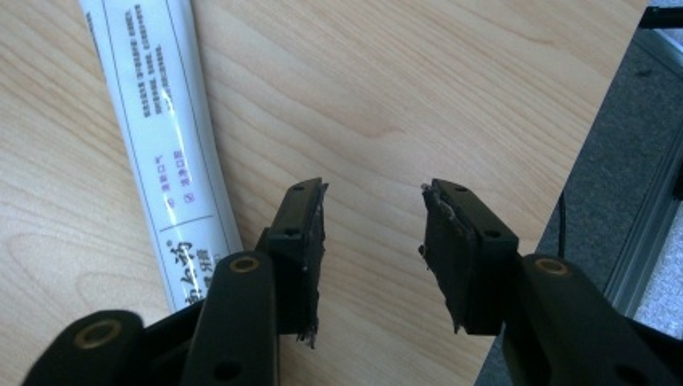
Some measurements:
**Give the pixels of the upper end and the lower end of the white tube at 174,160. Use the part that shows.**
132,0 and 211,298

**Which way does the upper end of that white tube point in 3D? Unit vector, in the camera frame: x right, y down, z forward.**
[-0.34, -0.92, 0.20]

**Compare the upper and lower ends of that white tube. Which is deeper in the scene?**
upper

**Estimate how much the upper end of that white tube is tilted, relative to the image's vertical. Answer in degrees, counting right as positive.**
-15

